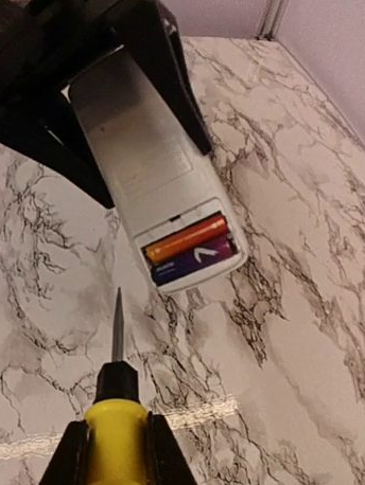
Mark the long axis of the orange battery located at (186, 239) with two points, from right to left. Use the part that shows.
(226, 221) and (146, 257)

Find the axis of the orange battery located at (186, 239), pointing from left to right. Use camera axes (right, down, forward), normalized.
(0.88, -0.40, -0.25)

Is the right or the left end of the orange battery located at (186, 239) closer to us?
Right

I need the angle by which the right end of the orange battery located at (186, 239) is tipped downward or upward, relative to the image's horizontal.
Up by 24°

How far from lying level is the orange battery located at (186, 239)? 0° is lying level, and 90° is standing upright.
37°

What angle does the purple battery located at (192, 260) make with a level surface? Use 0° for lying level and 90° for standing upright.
38°

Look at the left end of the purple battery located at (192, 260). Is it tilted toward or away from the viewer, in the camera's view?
Away

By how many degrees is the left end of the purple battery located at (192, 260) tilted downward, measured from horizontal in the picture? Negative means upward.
24

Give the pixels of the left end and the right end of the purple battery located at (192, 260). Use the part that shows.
(152, 278) and (232, 242)

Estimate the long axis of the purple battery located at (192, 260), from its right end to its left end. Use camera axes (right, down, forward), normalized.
(-0.87, 0.41, 0.25)

